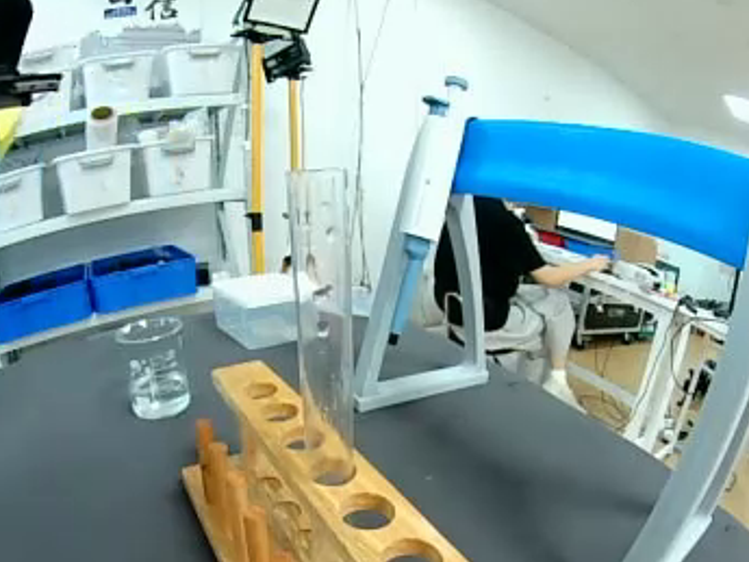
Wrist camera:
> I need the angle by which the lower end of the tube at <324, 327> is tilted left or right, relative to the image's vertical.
3° right
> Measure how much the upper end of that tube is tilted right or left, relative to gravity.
2° left
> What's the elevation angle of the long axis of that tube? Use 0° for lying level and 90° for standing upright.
88°
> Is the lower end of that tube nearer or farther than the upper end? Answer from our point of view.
farther
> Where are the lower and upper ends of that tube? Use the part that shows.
<332, 485> and <315, 171>
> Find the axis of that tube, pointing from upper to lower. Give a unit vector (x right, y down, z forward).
x=0.00, y=0.97, z=0.24
